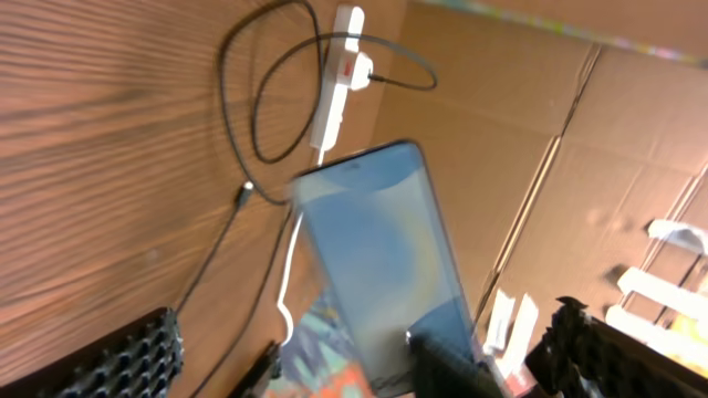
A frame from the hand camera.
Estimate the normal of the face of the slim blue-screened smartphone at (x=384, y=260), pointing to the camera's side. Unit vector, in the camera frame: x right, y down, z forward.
x=0.05, y=0.21, z=-0.98
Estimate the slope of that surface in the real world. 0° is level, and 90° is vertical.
72 degrees
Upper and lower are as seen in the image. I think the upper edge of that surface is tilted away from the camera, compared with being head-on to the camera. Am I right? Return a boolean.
false
